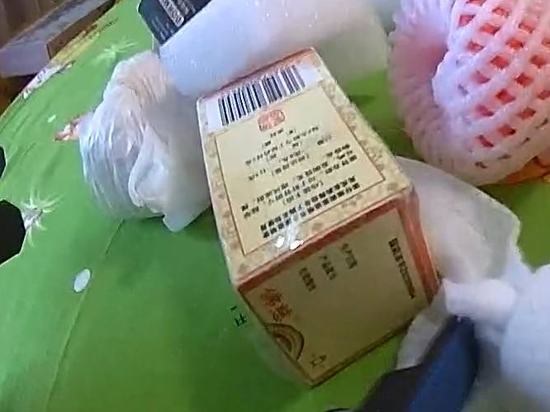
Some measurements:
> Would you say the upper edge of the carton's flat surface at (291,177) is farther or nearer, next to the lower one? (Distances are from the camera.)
farther
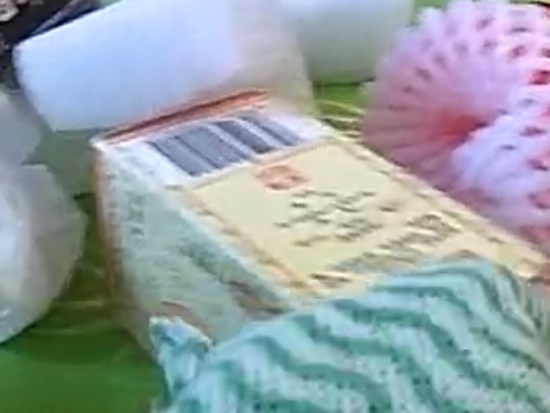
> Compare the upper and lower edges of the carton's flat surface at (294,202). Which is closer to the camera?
the lower edge
